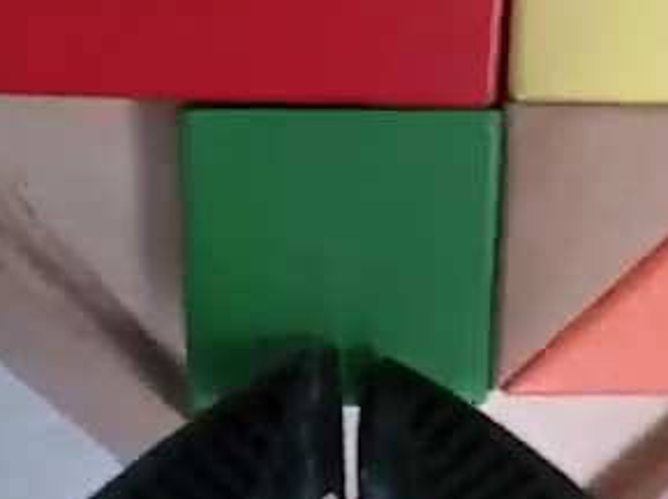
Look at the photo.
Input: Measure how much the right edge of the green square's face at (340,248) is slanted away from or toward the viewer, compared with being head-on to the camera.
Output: 0 degrees.
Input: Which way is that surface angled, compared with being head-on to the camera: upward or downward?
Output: Downward.
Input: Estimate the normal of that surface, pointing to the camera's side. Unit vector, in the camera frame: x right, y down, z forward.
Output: x=-0.01, y=0.26, z=-0.97
